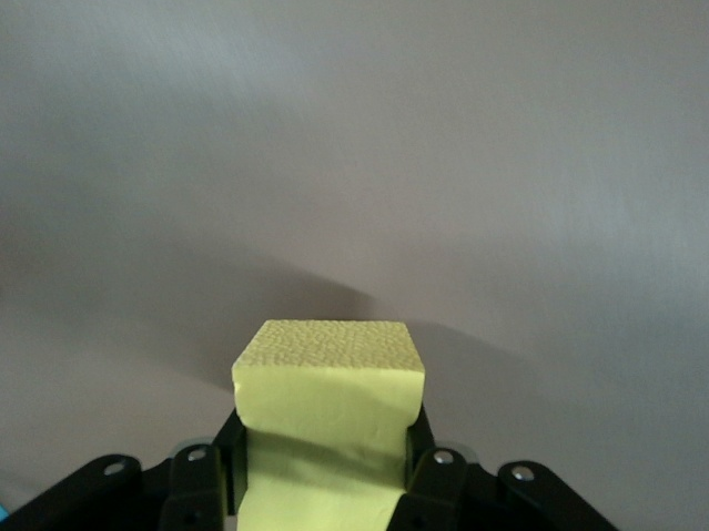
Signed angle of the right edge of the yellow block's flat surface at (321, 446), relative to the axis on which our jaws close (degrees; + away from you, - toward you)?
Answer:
2
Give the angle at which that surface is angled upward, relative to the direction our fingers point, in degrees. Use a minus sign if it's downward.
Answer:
-5
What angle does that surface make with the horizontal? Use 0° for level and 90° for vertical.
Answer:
7°
